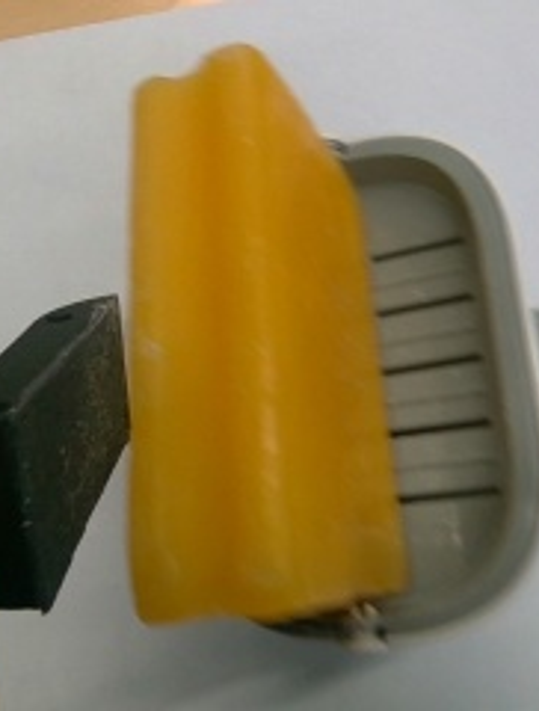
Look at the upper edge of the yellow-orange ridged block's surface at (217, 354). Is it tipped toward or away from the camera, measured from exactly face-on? Away from the camera
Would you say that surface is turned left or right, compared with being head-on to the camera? Left
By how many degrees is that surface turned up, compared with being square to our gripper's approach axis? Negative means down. 35
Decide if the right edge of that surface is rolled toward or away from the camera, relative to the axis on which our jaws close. Toward the camera
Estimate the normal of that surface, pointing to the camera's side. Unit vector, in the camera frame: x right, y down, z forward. x=-0.30, y=-0.30, z=-0.91
